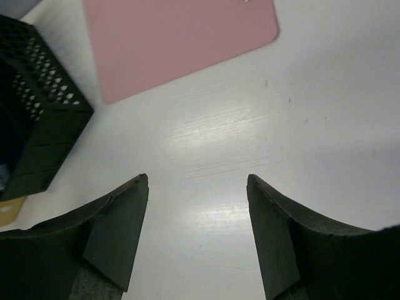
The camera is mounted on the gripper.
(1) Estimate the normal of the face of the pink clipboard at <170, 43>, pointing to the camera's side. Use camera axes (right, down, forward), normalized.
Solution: (-0.48, 0.10, -0.87)
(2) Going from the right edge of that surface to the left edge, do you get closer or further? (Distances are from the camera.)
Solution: further
